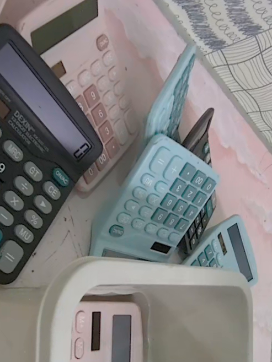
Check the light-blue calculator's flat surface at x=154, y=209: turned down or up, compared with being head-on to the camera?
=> down
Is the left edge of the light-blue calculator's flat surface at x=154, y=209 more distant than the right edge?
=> no
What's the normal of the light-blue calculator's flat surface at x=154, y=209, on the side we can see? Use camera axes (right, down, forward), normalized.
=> x=0.53, y=0.48, z=-0.70
